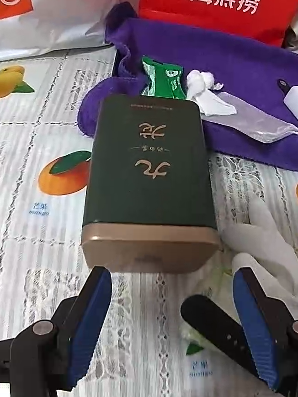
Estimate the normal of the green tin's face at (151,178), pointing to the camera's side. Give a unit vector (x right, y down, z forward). (0.10, -0.50, -0.86)
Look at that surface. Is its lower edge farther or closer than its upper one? closer
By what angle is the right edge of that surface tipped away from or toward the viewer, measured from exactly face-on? away from the viewer by 8 degrees
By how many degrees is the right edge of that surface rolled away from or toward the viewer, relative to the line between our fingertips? away from the viewer by 9 degrees
